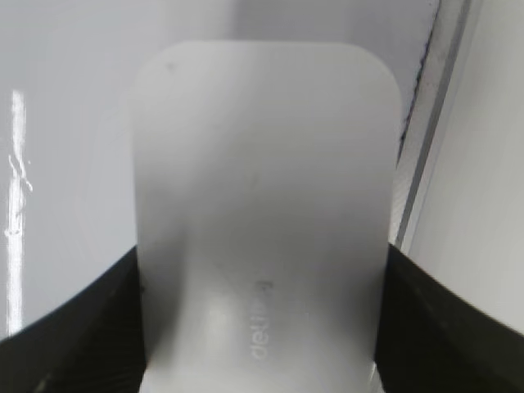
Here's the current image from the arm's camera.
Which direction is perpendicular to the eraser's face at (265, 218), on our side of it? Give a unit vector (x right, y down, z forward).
x=-0.01, y=0.25, z=-0.97
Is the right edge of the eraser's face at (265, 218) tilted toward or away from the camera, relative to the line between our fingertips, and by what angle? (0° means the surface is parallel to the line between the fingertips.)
toward by 2 degrees
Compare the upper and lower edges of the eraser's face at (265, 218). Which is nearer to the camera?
upper
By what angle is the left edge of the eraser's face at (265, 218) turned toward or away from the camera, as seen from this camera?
0 degrees
